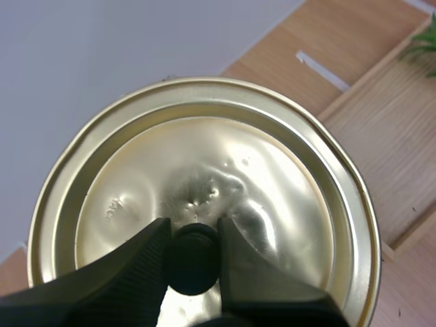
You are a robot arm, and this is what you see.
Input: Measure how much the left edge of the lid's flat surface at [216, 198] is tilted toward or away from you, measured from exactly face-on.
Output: 5 degrees away from me.
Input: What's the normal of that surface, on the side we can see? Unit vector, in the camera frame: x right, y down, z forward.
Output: [-0.09, -0.09, -0.99]
